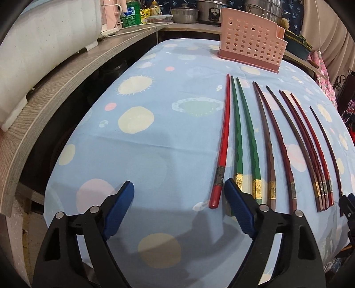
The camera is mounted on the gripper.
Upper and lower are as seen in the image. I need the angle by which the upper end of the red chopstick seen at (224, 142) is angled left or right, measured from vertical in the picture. 6° right.
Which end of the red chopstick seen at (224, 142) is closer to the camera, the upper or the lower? Lower.
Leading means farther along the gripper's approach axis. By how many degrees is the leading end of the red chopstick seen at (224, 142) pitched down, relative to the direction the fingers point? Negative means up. -41
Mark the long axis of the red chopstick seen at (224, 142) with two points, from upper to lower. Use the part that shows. (227, 74) and (213, 209)
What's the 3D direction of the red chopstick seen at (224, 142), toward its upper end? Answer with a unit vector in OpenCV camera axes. (0.29, -0.80, 0.53)
